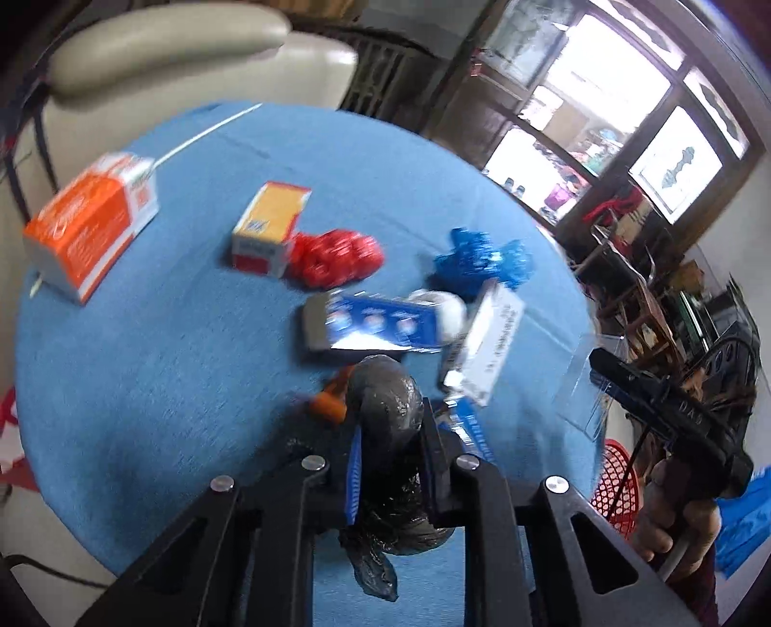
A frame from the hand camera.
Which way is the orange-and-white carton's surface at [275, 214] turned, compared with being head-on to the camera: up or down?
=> Up
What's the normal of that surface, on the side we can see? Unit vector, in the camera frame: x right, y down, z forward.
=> [0.34, -0.54, -0.77]
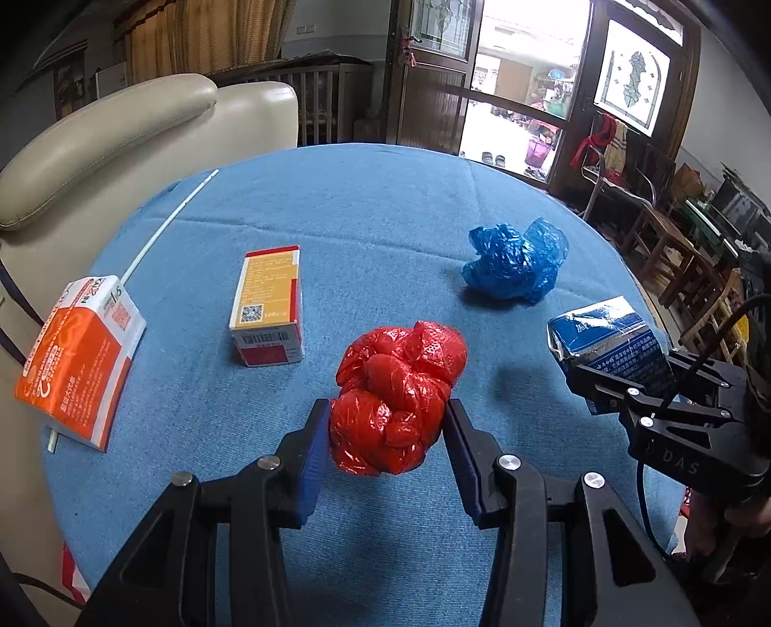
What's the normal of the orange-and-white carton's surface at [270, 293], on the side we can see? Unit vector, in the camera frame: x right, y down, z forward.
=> [0.06, -0.65, -0.76]
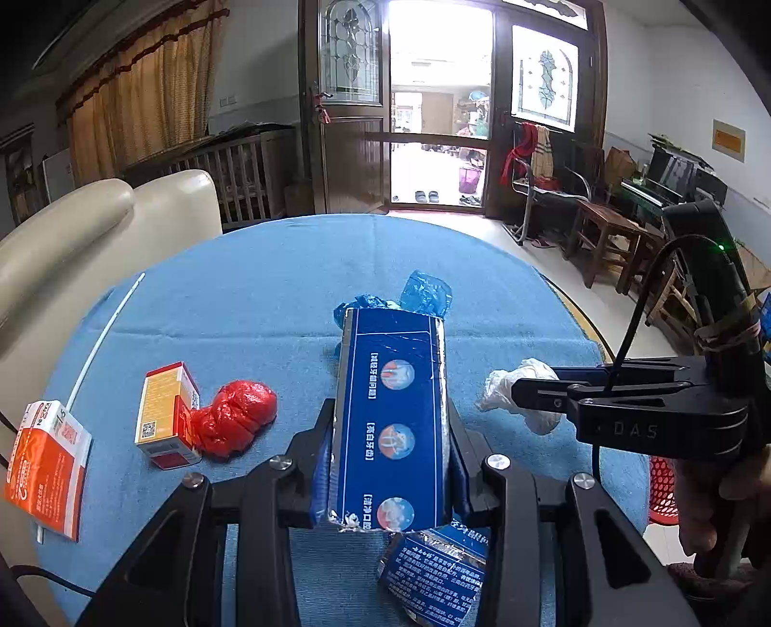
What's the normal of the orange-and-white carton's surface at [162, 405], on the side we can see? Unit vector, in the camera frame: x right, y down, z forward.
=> [0.00, -0.78, -0.63]
